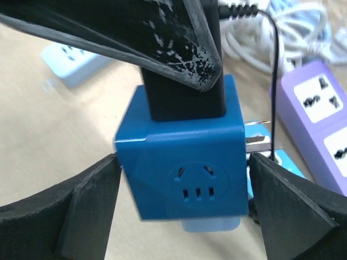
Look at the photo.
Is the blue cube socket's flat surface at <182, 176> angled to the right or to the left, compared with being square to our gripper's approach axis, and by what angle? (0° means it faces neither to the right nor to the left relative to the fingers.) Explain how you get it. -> Normal (right, down, forward): (-0.10, 0.55, -0.83)
Fingers: (0.03, -0.77, 0.64)
Result: To the left by 3°
